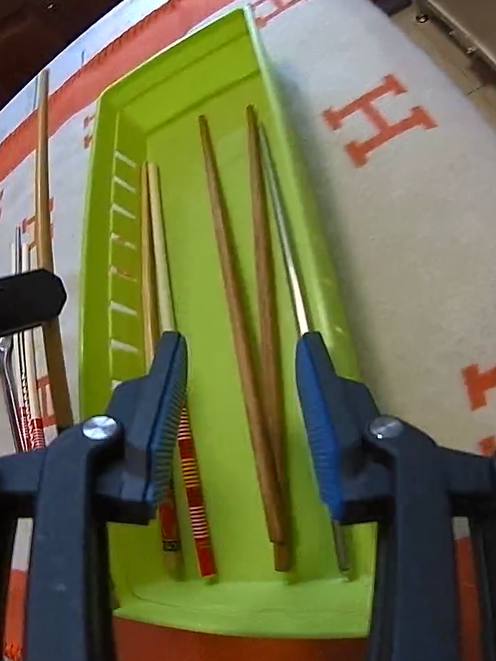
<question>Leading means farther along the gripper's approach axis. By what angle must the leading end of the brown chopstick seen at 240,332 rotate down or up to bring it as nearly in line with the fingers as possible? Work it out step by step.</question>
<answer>Ends: upper 202,116; lower 280,545
Axis, lower to upper (right, down, forward): [-0.17, -0.91, 0.36]
Fingers: [-0.02, -0.47, 0.88]
Result: turn it 40° down</answer>
